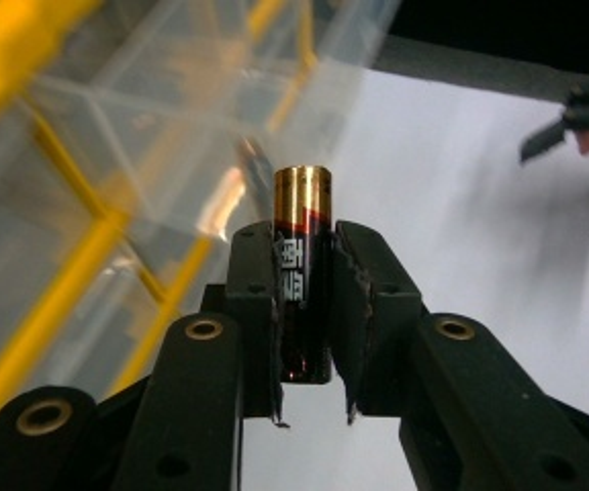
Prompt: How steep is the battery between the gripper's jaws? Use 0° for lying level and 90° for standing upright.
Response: 32°

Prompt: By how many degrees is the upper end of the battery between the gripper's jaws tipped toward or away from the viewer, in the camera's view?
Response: 5° toward

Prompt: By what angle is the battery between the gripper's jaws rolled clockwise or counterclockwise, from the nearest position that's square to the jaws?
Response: 2° CCW

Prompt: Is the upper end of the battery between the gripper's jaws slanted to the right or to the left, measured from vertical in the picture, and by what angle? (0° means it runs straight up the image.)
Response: 2° left

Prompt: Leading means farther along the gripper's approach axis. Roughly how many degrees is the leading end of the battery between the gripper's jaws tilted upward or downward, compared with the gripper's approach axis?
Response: 73° up

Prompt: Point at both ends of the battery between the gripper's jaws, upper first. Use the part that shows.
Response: (301,166) and (308,383)

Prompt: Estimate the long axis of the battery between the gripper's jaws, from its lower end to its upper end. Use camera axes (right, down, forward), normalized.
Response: (-0.03, -1.00, -0.01)

